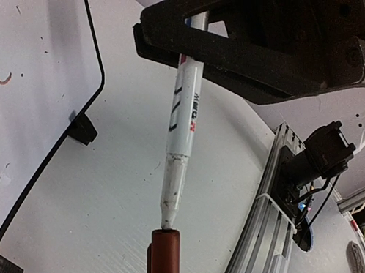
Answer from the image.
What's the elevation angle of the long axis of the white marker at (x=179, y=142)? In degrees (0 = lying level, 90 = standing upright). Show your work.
Ends: upper (x=192, y=56); lower (x=166, y=229)
Axis, lower to upper (right, down, forward): x=0.15, y=-0.99, z=0.07
Up: x=0.56, y=-0.58, z=-0.59
Result: 38°

